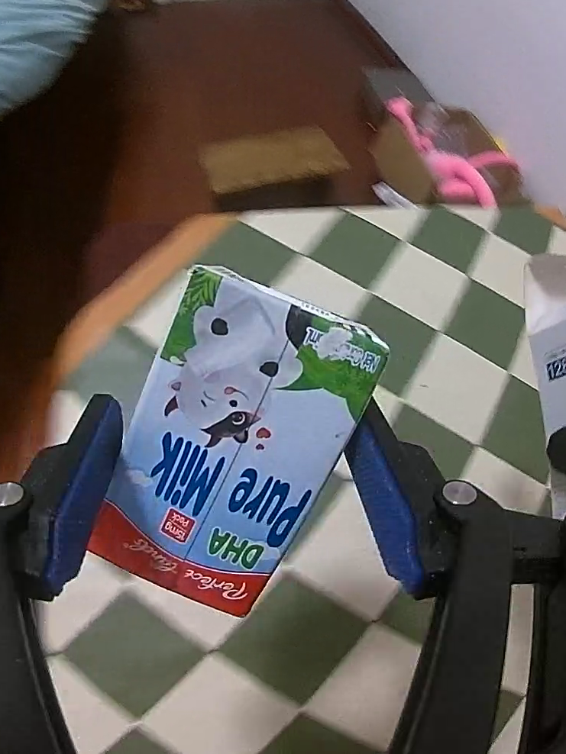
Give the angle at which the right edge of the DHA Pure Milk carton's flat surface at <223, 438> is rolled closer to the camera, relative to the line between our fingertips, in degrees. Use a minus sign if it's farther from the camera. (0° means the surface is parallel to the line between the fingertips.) 8
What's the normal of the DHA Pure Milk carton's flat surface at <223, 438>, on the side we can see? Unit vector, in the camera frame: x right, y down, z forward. (-0.02, 0.07, -1.00)
